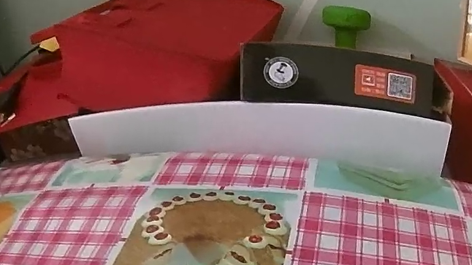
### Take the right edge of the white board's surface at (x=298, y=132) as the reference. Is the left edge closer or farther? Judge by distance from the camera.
farther

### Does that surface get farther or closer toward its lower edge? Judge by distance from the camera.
farther

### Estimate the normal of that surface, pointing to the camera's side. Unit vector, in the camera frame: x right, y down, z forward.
[-0.28, 0.22, -0.93]

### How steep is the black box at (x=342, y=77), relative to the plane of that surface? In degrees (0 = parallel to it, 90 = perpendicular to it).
8 deg

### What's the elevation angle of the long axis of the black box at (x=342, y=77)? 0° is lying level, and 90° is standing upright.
4 deg

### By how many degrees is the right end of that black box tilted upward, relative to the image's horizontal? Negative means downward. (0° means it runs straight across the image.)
-7

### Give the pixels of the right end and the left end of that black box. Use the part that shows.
(x=442, y=95) and (x=240, y=71)

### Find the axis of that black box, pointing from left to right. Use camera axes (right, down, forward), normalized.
[0.99, 0.01, -0.14]

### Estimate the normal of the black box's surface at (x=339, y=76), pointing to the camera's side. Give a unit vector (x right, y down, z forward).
[-0.14, 0.09, -0.99]

